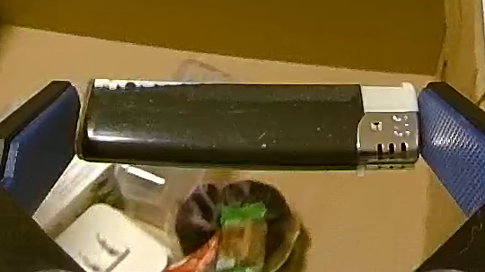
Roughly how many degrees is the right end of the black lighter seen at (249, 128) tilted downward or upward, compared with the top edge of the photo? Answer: 0 degrees
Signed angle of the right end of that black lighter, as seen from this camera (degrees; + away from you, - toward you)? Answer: -2
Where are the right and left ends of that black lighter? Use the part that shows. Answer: (421, 125) and (78, 123)
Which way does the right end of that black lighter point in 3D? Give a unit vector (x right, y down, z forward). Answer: (1.00, 0.01, -0.04)
